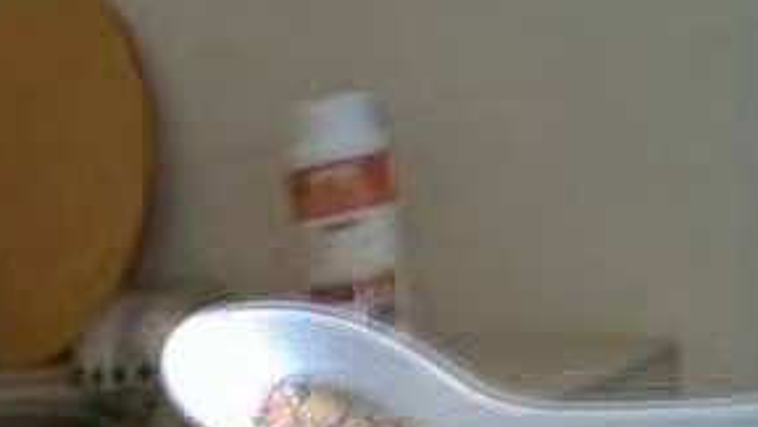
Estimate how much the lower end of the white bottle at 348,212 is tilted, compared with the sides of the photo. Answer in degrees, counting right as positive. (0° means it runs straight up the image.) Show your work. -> Ends: lower 366,325; upper 330,96
Result: 9
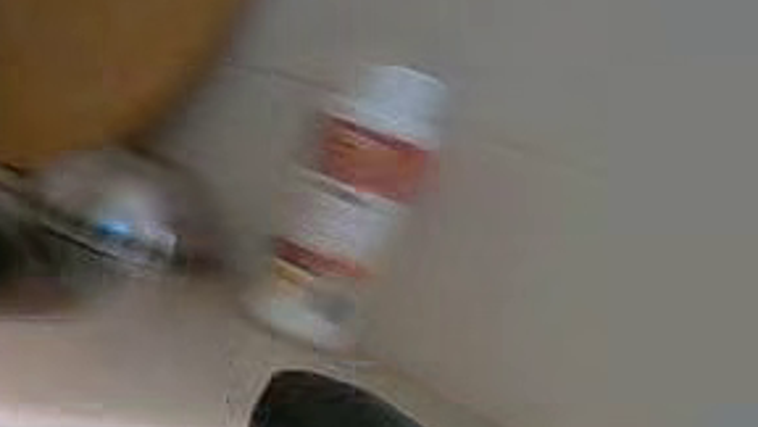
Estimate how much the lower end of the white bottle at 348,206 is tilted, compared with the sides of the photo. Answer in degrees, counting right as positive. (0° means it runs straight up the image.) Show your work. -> Ends: lower 290,335; upper 409,69
Result: -24
